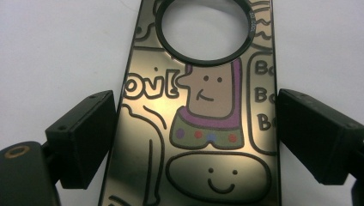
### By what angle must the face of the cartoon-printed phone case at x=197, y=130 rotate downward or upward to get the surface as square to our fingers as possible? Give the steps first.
Normal (right, down, forward): x=-0.03, y=-0.32, z=-0.95
Fingers: x=-0.01, y=-0.31, z=0.95
Result: Turn it down by 37 degrees.

